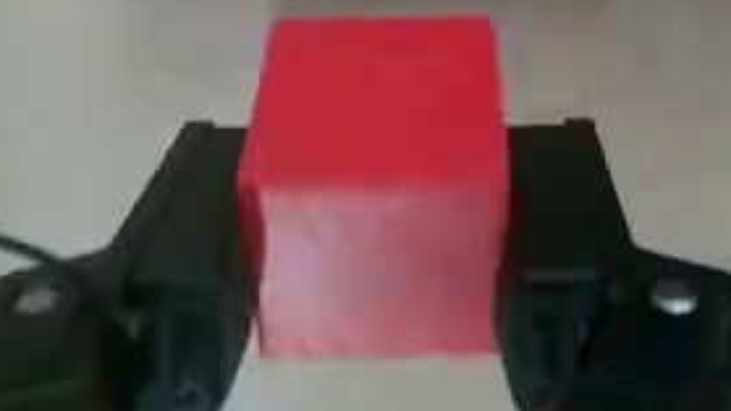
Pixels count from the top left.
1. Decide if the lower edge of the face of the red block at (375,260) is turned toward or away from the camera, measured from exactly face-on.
Away
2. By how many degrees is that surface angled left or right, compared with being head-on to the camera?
4° left
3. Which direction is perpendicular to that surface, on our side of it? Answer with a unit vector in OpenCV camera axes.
(-0.06, 0.64, -0.77)
